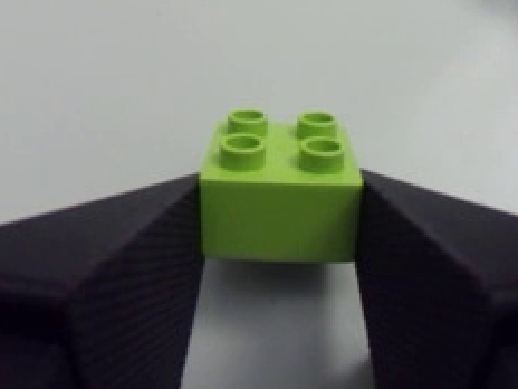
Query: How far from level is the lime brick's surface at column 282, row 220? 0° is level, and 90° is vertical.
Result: 47 deg
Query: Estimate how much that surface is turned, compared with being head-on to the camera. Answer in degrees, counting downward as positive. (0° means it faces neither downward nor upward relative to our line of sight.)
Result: 29
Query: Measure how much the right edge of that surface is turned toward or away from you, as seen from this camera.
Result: toward by 2 deg
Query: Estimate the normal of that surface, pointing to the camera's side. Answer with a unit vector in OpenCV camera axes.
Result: (-0.08, 0.43, -0.90)
